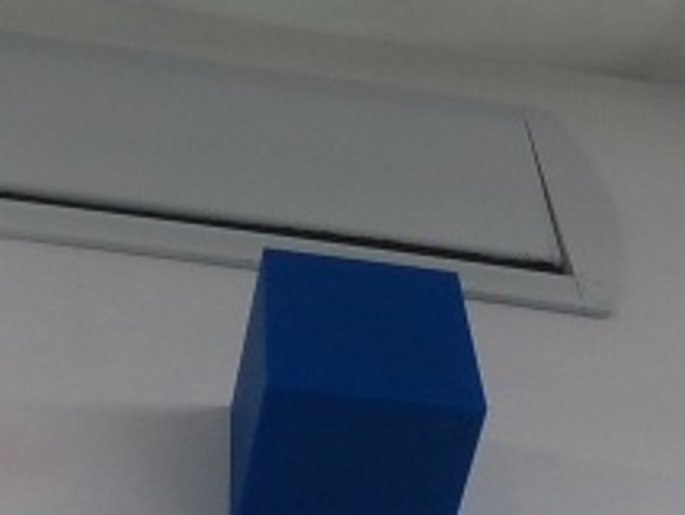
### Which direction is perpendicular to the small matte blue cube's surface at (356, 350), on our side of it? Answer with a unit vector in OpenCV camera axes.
x=0.20, y=-0.82, z=-0.54

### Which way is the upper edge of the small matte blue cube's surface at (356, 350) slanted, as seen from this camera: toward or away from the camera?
away

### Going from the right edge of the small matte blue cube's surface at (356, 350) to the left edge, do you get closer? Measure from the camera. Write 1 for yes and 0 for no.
1

